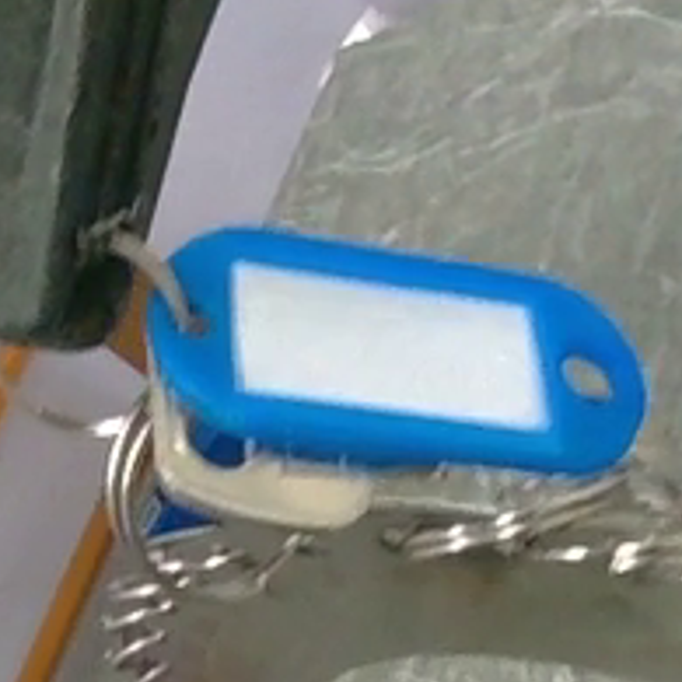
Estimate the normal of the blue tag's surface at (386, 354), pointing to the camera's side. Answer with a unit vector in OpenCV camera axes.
x=0.24, y=-0.55, z=-0.80
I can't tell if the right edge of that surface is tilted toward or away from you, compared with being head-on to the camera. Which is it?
away
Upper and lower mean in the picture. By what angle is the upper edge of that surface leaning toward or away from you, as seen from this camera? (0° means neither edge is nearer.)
34 deg away
